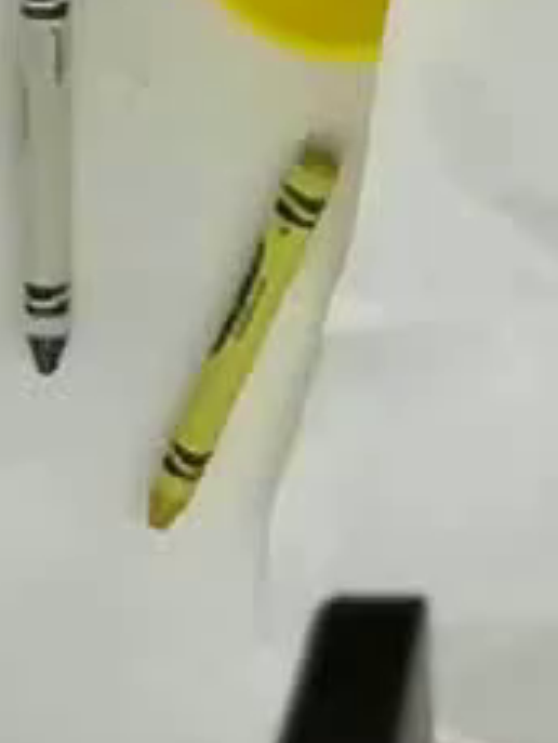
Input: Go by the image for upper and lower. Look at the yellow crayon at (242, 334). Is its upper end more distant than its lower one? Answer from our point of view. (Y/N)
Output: N
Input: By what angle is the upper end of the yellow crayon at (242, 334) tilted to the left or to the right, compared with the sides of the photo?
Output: 25 degrees to the right
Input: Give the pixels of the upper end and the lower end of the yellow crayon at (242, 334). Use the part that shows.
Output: (329, 144) and (153, 526)
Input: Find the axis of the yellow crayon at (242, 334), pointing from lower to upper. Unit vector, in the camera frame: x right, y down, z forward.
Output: (0.39, -0.84, -0.38)
